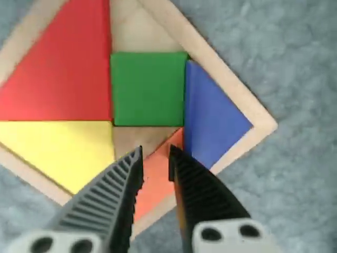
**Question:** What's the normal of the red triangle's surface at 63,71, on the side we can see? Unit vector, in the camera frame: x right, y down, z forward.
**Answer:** x=0.01, y=0.42, z=-0.91

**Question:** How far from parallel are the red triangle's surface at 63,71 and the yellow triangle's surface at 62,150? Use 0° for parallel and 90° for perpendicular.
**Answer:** 1°

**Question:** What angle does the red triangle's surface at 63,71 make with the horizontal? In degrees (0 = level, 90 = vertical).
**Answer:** 2°

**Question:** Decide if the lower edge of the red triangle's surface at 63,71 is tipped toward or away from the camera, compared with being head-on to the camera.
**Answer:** Away

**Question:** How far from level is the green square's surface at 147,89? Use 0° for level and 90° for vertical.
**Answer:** 3°

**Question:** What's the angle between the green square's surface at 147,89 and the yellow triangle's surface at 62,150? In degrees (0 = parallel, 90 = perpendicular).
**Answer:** 2°

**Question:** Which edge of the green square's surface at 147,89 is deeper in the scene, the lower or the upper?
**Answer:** Lower

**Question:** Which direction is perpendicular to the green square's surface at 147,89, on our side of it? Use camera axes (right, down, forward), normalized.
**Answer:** x=0.02, y=0.40, z=-0.91

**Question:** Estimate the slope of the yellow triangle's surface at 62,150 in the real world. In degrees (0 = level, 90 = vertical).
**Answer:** 1°

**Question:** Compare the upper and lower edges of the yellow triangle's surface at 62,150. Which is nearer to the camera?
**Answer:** Upper

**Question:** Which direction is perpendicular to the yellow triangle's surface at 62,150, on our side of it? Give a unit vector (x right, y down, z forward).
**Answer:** x=0.01, y=0.43, z=-0.90

